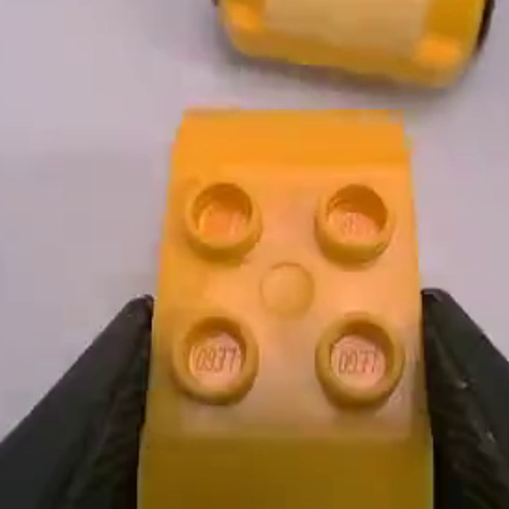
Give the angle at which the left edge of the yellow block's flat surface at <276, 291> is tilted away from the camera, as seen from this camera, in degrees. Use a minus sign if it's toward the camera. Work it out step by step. Normal (right, down, forward): (-0.06, -0.20, -0.98)
Result: 2
